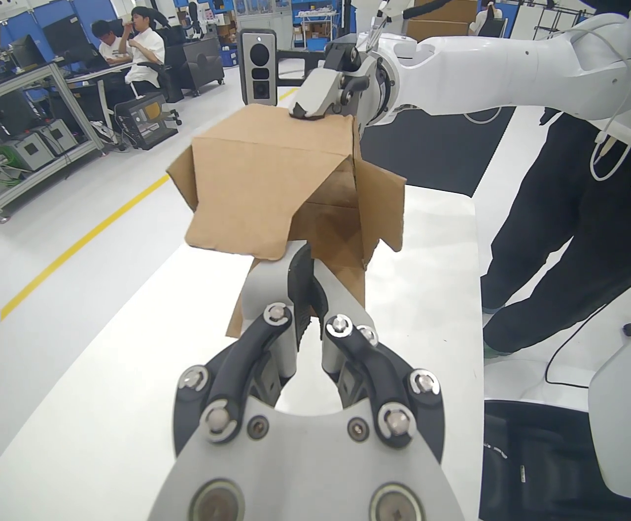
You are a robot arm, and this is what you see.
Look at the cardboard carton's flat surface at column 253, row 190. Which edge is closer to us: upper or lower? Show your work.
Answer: Normal (right, down, forward): x=0.01, y=-0.17, z=-0.98
Result: Lower.
